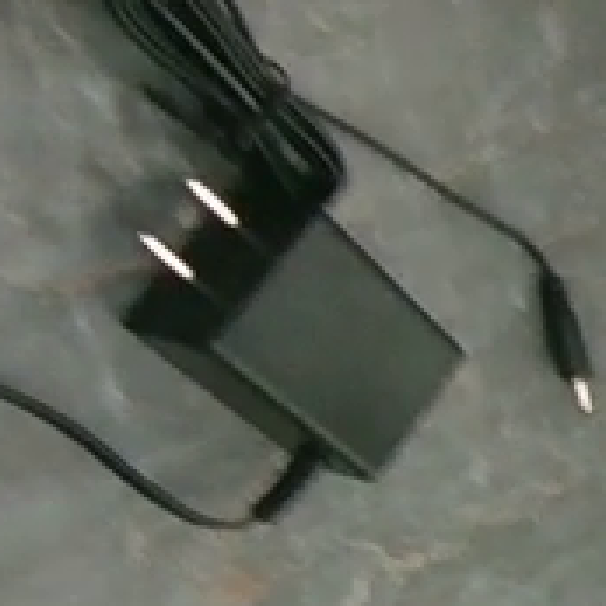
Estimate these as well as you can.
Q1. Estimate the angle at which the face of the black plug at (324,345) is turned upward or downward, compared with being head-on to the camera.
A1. Downward by 13°

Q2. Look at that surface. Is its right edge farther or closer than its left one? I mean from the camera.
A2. Farther

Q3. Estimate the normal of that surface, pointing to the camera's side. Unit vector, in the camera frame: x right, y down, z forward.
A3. [0.60, 0.17, -0.79]

